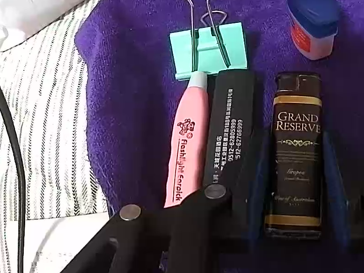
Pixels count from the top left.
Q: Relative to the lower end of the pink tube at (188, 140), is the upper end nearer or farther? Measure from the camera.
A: farther
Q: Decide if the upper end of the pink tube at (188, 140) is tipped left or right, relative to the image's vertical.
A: right
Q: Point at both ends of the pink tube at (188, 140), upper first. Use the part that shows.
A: (200, 71) and (181, 209)
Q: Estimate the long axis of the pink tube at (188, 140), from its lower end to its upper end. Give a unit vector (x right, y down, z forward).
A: x=0.17, y=-0.91, z=0.38
